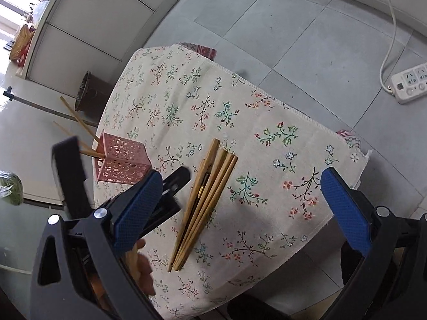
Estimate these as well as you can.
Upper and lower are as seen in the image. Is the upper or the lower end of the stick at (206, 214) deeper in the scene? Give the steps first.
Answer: Ends: upper (236, 156); lower (175, 270)
Axis, lower to upper (right, down, forward): x=0.43, y=-0.88, z=-0.21
Result: lower
